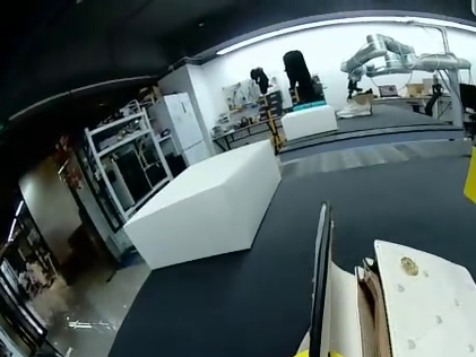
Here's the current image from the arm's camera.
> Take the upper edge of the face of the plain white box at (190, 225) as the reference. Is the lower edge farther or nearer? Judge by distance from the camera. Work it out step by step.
Normal (right, down, forward): [-0.31, 0.32, -0.90]
Result: farther
